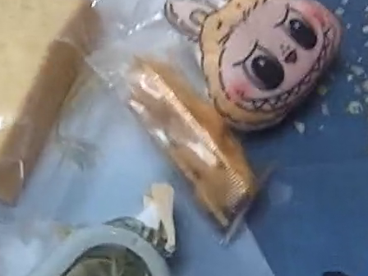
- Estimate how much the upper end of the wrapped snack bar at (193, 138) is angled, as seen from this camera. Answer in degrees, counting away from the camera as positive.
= 15
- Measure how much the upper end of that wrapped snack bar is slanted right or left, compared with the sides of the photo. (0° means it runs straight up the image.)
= 36° left
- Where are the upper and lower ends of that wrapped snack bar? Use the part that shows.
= (135, 57) and (251, 219)
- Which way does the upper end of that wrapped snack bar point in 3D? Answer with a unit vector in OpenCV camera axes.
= (-0.56, -0.78, 0.26)
